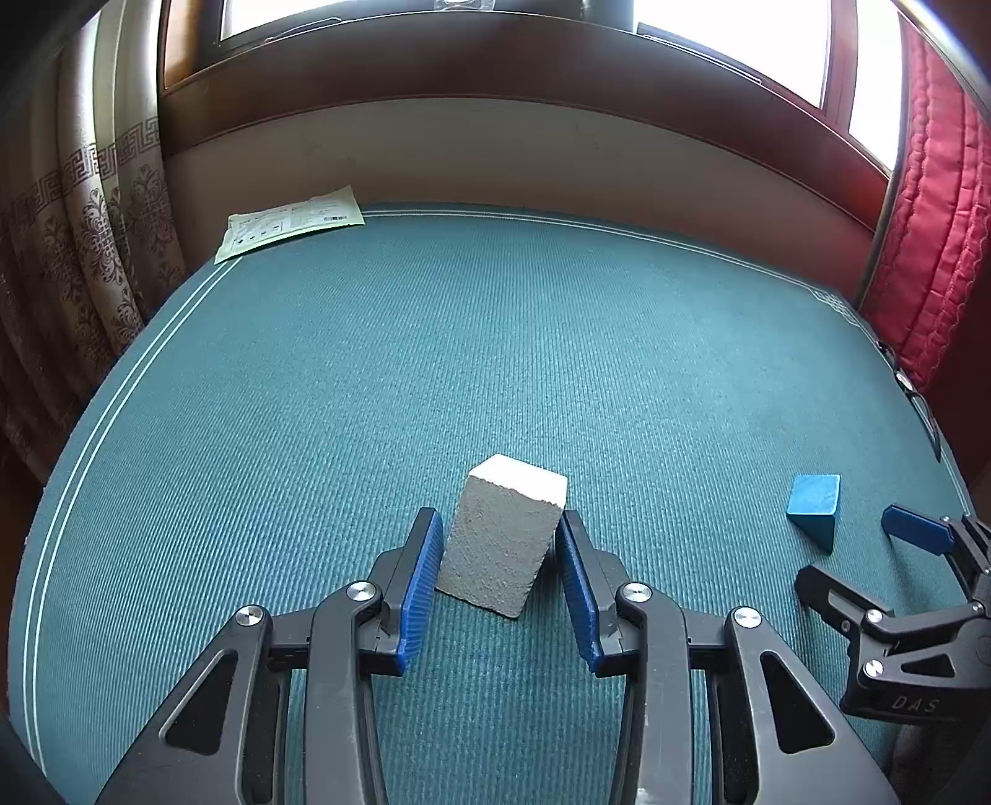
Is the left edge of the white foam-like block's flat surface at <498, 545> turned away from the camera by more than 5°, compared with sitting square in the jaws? yep
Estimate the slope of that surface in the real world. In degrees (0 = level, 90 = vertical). 47°
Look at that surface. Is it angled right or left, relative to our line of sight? left
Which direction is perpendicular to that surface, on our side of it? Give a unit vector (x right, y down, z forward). x=-0.23, y=0.02, z=-0.97
